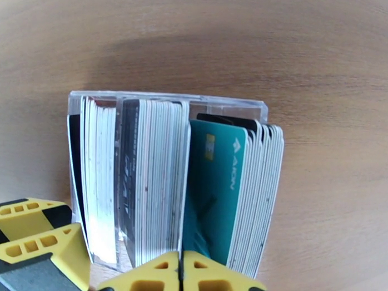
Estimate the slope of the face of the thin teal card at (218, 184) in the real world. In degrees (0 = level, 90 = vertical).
54°
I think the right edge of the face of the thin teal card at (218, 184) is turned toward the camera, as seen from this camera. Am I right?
yes
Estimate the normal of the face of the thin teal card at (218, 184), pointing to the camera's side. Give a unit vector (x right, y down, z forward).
(-0.83, 0.01, -0.55)
